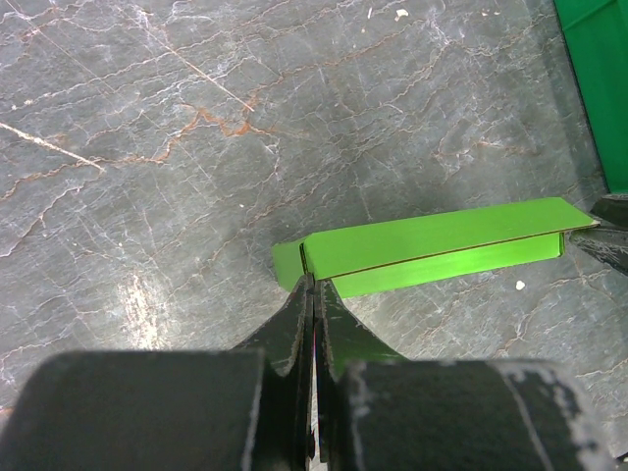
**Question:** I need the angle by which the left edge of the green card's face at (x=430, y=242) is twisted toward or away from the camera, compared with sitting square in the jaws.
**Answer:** 2° toward.

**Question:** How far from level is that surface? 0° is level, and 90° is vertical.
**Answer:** 49°.

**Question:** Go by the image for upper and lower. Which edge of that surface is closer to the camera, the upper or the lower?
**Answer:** Lower.

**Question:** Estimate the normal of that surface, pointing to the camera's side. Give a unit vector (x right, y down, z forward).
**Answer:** [0.02, -0.77, -0.64]

